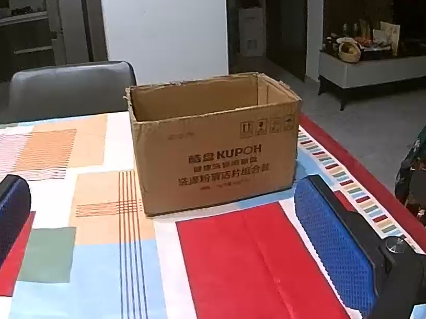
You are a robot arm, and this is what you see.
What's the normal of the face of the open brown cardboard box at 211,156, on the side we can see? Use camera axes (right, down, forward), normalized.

[0.27, 0.52, -0.81]

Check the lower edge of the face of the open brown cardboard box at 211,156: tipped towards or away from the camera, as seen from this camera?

away

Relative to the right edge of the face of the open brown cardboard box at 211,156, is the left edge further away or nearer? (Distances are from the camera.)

nearer

